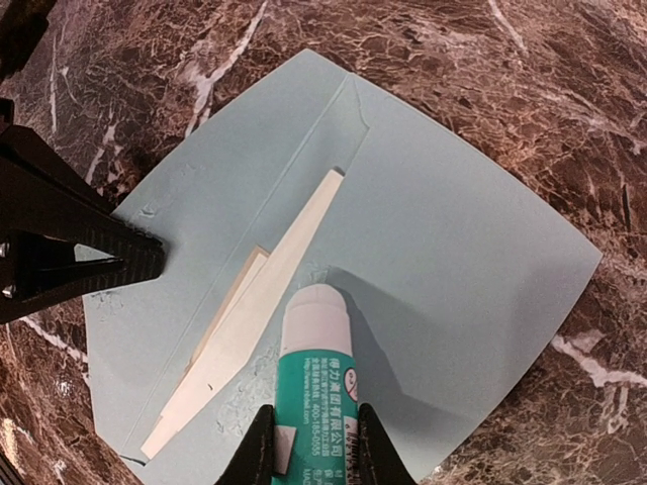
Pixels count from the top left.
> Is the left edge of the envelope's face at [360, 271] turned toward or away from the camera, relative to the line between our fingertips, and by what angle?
Away by 14 deg
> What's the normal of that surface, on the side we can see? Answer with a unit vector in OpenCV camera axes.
x=-0.23, y=0.00, z=-0.97
